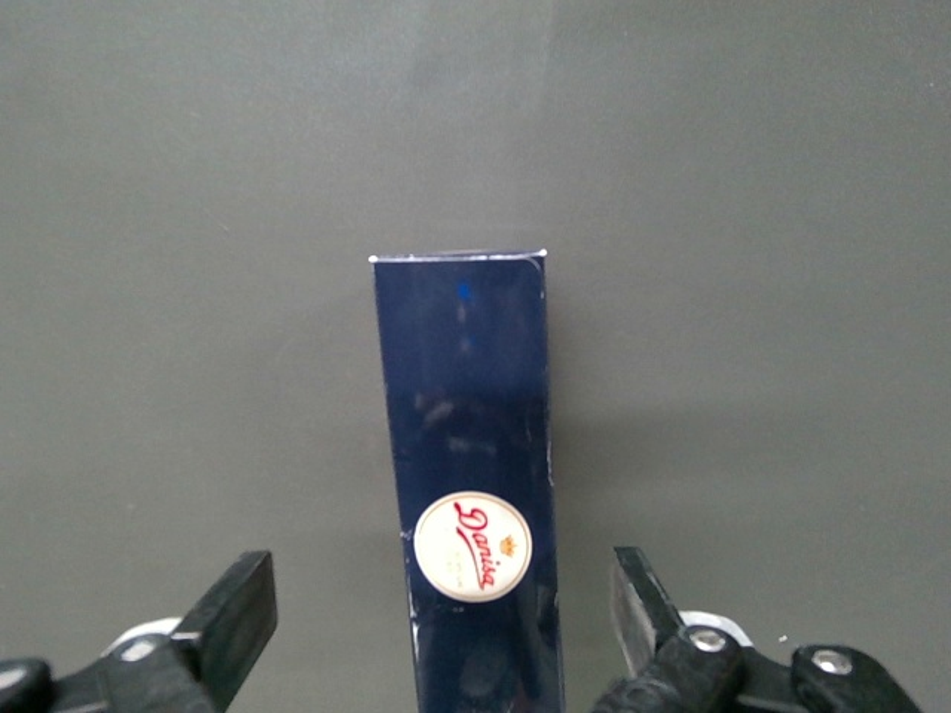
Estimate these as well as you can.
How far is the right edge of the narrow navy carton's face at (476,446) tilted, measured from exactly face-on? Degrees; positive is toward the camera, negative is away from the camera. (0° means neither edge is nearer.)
3

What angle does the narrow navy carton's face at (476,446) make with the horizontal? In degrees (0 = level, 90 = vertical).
2°

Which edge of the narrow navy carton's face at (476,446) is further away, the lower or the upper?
Lower

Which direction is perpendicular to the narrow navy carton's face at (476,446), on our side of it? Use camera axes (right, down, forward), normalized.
[-0.05, 0.20, -0.98]

